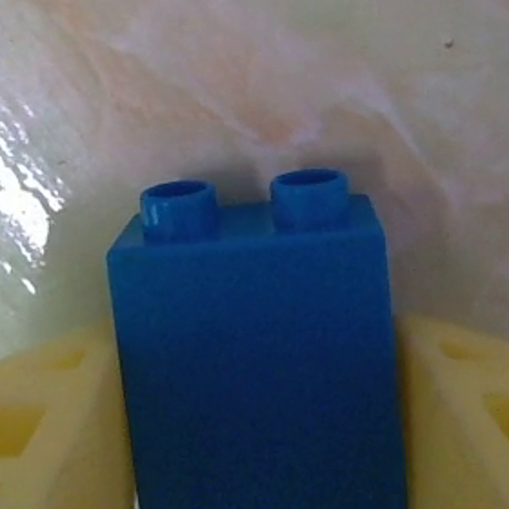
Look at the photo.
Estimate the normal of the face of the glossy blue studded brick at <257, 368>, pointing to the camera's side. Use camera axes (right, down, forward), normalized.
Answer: [-0.04, 0.31, -0.95]
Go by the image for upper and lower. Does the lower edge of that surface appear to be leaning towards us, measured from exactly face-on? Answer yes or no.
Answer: No
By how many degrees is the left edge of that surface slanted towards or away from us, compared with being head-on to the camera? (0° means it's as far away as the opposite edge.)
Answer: Away from us by 2°
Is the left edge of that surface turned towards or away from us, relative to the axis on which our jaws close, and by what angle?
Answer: Away from us by 2°
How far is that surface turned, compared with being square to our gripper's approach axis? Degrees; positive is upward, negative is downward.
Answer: 21
